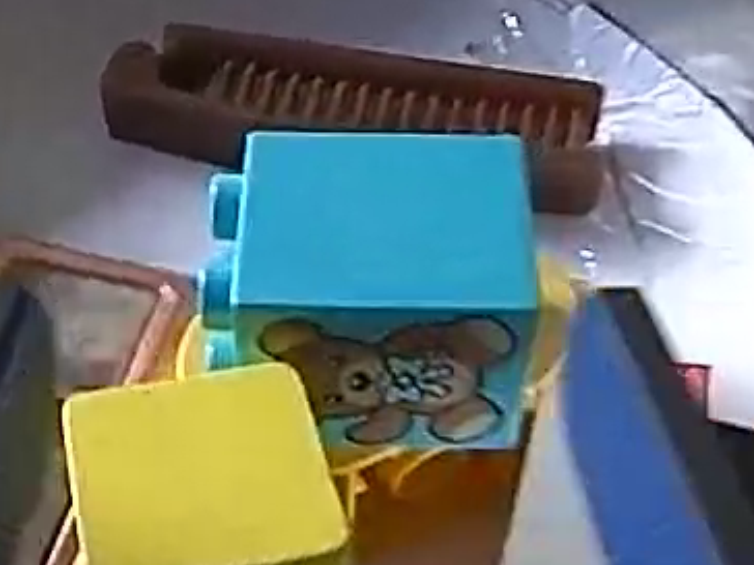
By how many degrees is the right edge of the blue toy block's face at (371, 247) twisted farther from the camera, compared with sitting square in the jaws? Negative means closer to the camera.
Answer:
-1
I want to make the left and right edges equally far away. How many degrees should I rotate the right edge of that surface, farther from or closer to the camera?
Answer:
turn it closer to the camera by 2°
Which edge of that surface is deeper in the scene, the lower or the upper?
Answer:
upper
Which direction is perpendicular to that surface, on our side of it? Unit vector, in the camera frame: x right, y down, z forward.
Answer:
x=0.03, y=-0.63, z=-0.77
